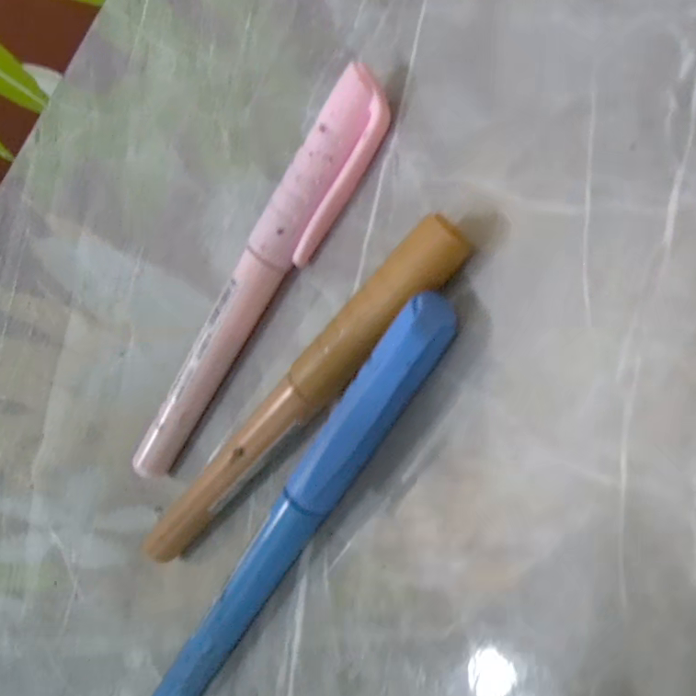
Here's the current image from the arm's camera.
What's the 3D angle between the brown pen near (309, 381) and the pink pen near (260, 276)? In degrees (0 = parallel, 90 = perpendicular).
13 degrees

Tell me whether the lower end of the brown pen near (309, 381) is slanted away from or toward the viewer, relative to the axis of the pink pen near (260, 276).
Away

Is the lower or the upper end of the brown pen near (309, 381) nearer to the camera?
Upper

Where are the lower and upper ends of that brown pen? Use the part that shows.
(149, 557) and (453, 223)

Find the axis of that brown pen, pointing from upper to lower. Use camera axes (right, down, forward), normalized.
x=-0.60, y=0.64, z=0.49

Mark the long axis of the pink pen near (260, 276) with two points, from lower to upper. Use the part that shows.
(141, 475) and (379, 79)

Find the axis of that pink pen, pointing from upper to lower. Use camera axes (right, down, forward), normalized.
x=-0.54, y=0.78, z=0.32

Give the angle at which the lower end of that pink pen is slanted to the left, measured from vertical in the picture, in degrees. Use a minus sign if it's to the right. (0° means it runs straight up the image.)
31

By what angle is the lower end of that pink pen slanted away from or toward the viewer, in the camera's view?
Away by 20 degrees

